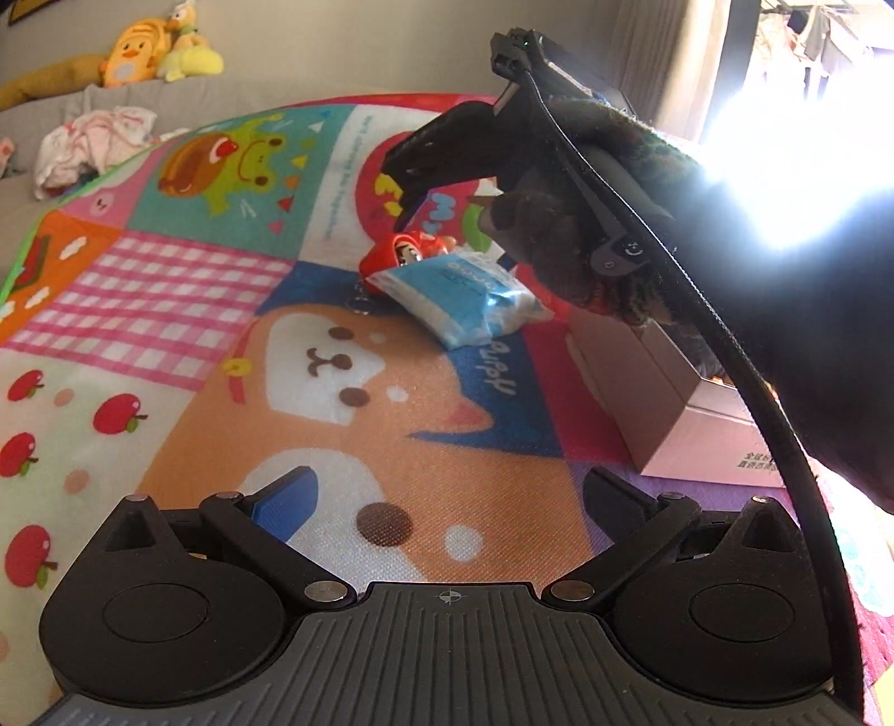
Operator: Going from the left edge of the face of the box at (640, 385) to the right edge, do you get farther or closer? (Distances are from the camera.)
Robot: closer
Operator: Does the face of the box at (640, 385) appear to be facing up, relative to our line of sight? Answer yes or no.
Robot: yes
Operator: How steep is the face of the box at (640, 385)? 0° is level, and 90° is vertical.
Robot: 88°
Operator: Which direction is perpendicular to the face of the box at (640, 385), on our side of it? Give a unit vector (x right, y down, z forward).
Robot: x=-0.97, y=-0.20, z=-0.17
